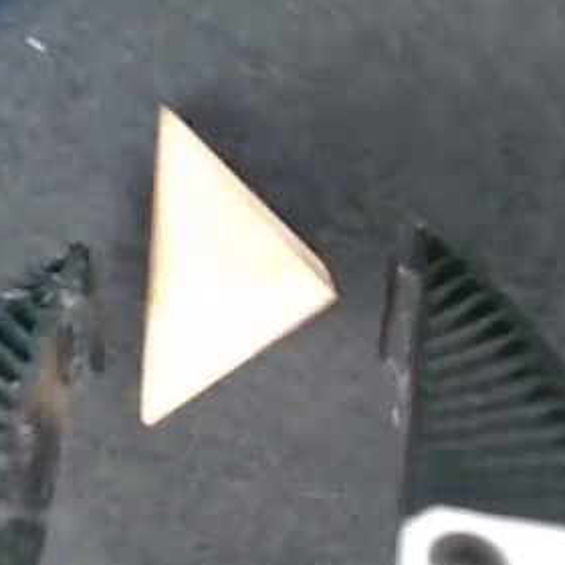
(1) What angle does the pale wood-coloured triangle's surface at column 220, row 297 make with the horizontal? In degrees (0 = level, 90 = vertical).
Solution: 5°
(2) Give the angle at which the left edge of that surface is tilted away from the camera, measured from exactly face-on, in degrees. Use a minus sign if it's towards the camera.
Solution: 0
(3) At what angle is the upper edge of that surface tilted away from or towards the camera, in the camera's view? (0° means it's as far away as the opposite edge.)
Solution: 30° towards the camera
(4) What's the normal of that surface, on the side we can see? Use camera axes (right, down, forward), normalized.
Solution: (0.06, 0.48, -0.87)
